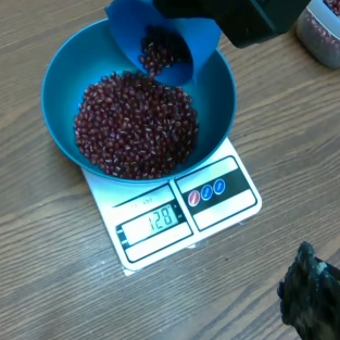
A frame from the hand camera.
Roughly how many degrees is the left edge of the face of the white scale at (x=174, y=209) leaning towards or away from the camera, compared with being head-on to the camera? Towards the camera by 9°
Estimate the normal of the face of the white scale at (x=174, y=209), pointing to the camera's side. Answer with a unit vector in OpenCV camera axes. (0.14, -0.24, -0.96)
